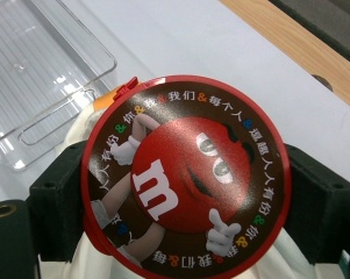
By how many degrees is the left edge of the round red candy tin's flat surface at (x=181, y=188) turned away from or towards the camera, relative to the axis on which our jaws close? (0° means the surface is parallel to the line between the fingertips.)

1 degree towards

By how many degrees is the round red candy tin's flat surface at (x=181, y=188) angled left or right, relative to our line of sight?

7 degrees right

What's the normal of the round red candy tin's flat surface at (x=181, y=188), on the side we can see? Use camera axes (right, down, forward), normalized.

[0.09, -0.05, -0.99]

